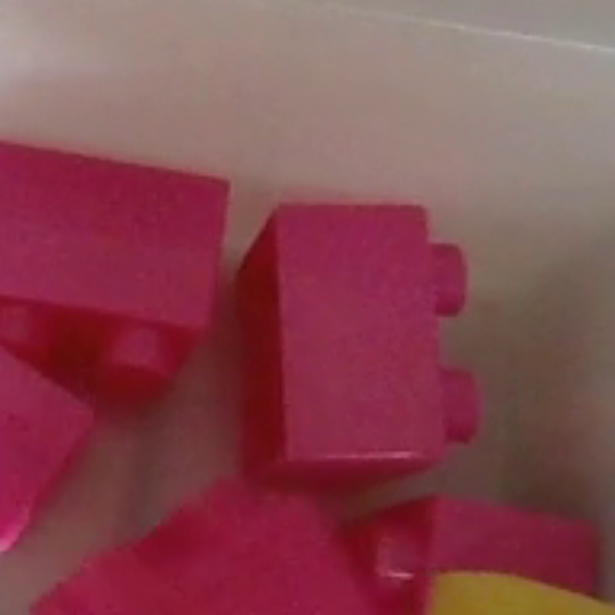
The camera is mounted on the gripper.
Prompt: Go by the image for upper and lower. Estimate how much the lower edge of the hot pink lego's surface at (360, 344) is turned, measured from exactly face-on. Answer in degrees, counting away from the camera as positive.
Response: -9

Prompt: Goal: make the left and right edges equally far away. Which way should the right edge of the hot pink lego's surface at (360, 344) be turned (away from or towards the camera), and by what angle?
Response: Turn it 15 degrees towards the camera

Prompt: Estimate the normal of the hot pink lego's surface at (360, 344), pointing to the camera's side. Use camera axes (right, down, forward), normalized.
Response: [0.22, -0.18, -0.96]

